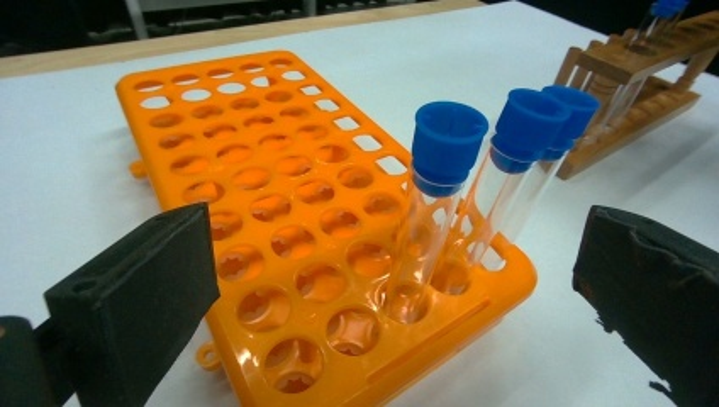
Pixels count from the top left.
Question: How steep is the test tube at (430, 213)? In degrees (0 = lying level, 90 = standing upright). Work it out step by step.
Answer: Ends: upper (458, 103); lower (401, 322)
Axis, lower to upper (right, down, forward): x=0.01, y=-0.64, z=-0.77
Up: x=0.09, y=-0.71, z=-0.70
Result: 83 degrees

